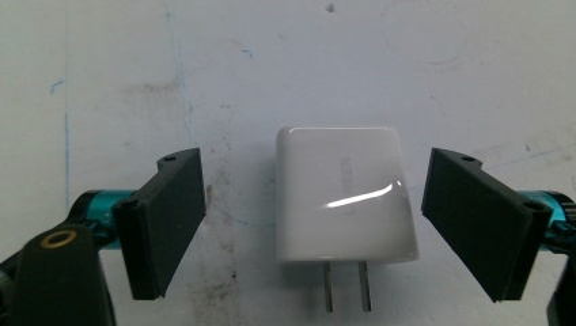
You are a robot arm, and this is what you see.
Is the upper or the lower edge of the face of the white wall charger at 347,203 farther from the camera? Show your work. Normal (right, down, forward): [0.04, -0.40, -0.92]
Result: upper
